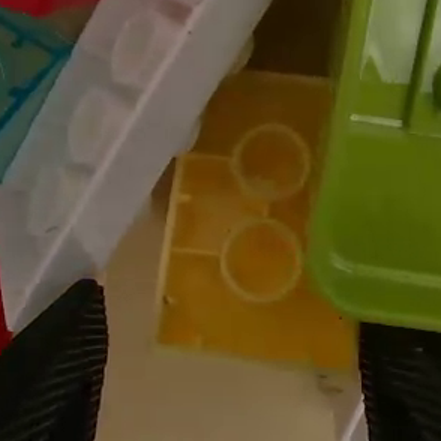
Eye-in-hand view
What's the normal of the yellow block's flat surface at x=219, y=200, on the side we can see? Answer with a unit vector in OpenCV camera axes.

x=-0.08, y=0.07, z=-0.99

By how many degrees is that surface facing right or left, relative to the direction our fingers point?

4 degrees left.

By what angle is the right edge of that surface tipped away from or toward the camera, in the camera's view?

5 degrees toward the camera.

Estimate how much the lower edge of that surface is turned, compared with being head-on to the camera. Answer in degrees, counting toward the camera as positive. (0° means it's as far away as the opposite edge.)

-2

